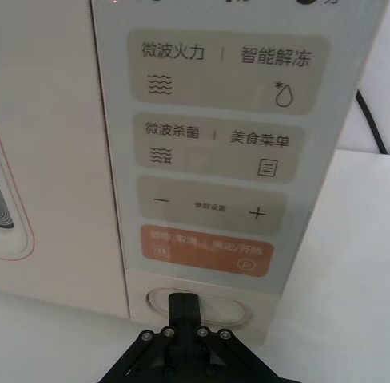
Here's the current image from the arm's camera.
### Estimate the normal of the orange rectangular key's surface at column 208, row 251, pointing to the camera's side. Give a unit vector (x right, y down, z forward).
x=-0.14, y=0.58, z=-0.80

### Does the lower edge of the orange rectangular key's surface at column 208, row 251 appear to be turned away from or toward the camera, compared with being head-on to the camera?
away

